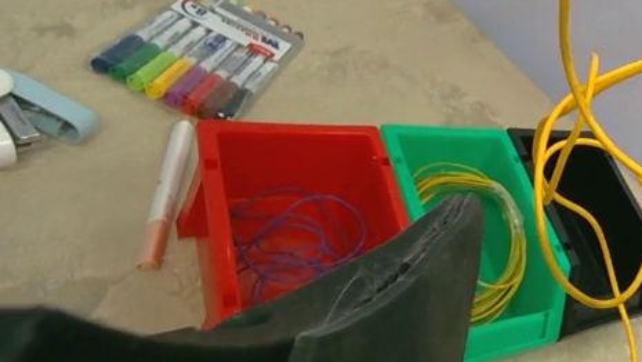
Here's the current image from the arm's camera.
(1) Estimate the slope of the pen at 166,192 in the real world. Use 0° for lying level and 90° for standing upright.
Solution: 1°
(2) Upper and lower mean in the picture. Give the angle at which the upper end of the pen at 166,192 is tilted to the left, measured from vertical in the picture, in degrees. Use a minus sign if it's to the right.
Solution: -14
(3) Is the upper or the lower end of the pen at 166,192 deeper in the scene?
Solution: Upper
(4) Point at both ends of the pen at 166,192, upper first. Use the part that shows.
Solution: 185,120 and 147,268
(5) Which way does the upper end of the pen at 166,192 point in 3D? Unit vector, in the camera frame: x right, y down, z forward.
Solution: x=0.02, y=-0.80, z=0.59
